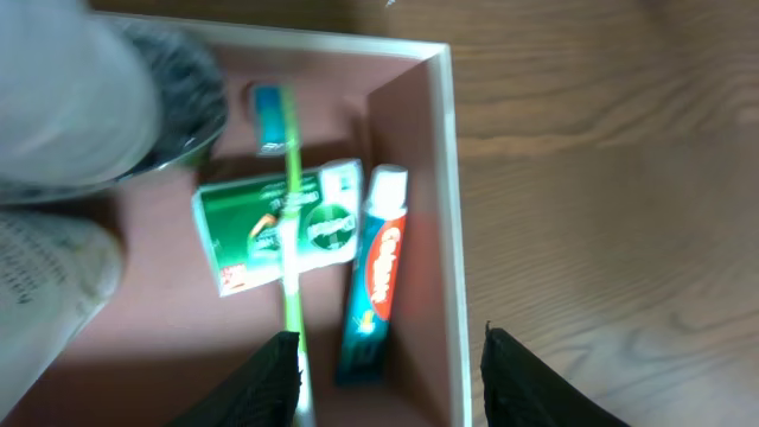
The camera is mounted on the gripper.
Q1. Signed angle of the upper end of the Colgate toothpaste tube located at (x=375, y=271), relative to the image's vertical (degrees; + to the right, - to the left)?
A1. 9

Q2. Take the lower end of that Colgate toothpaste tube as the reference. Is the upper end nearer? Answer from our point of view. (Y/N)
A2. Y

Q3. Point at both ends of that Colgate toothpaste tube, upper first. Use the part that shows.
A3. (x=393, y=165) and (x=356, y=386)

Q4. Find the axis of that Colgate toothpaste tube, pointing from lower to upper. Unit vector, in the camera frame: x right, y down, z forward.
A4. (0.14, -0.91, -0.39)

